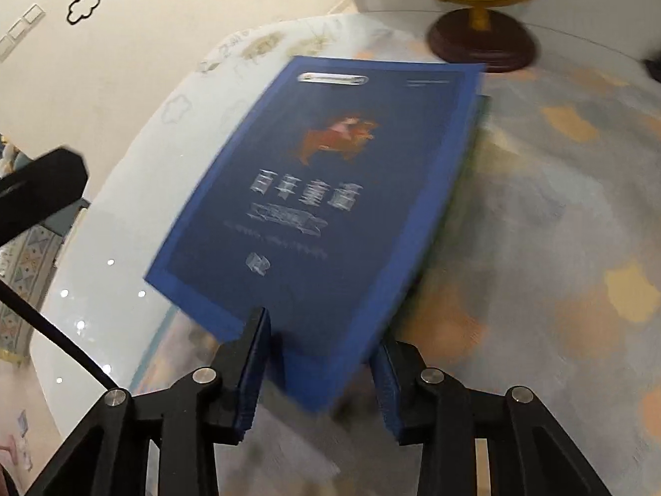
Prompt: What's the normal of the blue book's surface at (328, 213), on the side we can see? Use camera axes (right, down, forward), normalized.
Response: [-0.32, -0.40, -0.86]

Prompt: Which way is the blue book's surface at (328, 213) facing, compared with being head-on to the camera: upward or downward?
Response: up

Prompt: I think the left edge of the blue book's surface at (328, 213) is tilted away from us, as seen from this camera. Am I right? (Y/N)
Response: Y

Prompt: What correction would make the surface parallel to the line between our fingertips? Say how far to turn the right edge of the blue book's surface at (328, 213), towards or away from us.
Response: turn it away from us by 21°

